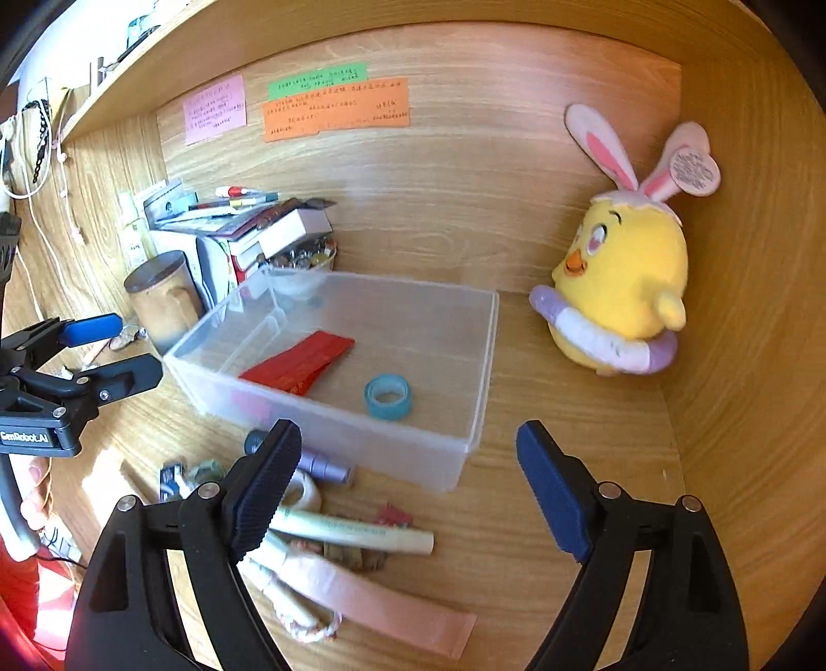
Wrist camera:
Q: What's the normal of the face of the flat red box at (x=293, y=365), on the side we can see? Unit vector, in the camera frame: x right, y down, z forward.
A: x=0.09, y=-0.88, z=-0.46
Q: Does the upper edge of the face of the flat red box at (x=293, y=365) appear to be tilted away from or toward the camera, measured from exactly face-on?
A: away
